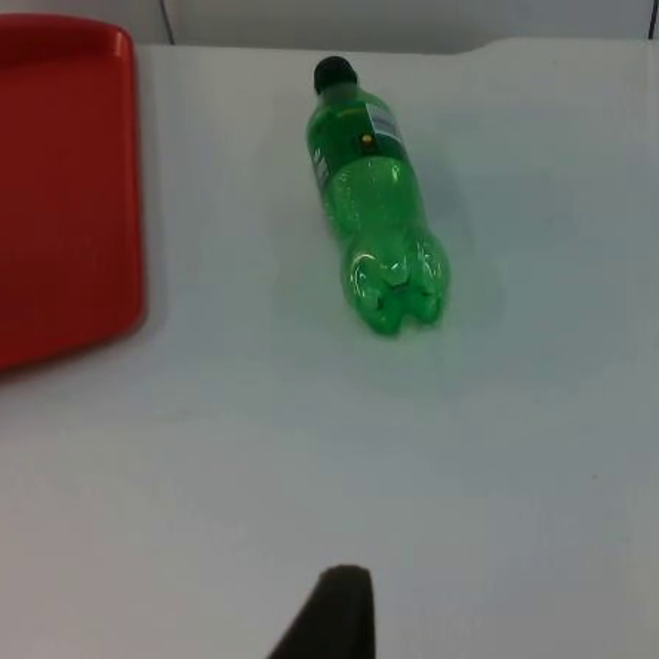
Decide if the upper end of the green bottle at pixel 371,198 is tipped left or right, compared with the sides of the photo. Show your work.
Ends: upper 331,57; lower 409,329
Result: left

